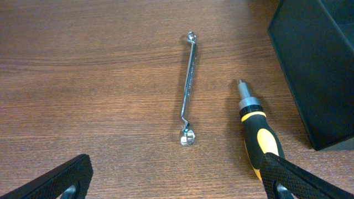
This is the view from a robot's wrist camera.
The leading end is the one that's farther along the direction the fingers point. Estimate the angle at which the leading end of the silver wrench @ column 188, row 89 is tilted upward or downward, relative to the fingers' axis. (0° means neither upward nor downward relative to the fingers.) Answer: 37° upward
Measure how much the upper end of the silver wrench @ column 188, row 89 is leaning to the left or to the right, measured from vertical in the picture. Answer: 6° to the right
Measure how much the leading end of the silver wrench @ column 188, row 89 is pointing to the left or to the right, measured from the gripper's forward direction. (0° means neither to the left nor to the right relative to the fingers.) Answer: 8° to the right
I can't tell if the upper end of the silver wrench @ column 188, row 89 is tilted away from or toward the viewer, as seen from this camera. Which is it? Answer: away from the viewer
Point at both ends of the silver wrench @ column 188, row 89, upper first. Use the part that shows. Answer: column 195, row 31 and column 182, row 145
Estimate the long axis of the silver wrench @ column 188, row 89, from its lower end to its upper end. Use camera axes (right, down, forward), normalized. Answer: x=0.13, y=-0.88, z=0.46
